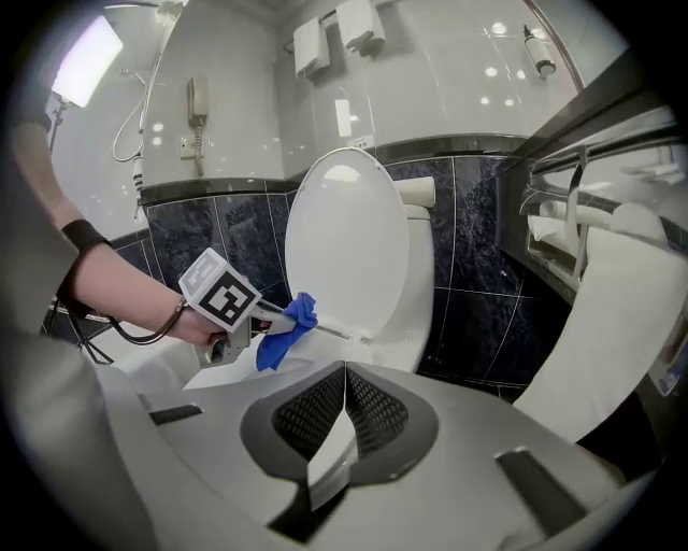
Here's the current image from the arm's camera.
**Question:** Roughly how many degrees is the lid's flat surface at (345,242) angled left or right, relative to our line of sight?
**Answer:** left by 34 deg

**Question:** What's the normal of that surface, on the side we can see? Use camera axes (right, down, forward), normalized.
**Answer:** x=-0.57, y=0.09, z=-0.82

